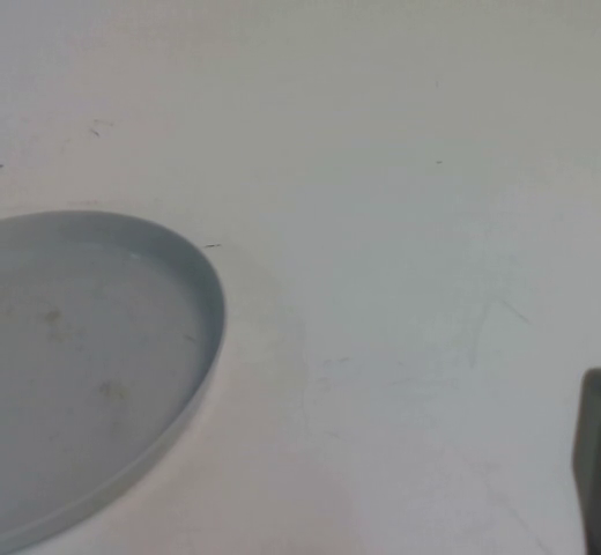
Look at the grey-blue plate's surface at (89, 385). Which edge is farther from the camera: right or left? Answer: Left
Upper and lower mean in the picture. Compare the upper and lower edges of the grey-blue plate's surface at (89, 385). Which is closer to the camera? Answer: Lower
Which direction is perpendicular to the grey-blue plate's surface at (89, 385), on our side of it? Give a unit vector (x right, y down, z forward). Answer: [-0.09, -0.74, -0.66]
